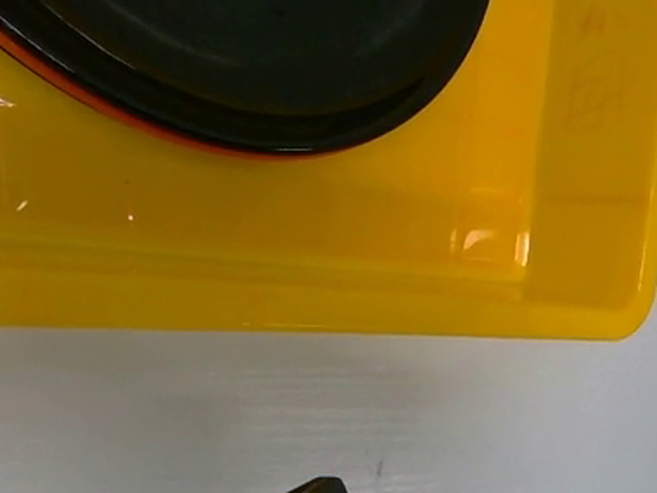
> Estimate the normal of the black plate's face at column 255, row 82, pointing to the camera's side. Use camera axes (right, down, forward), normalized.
x=0.35, y=-0.03, z=-0.93
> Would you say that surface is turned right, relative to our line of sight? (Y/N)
Y
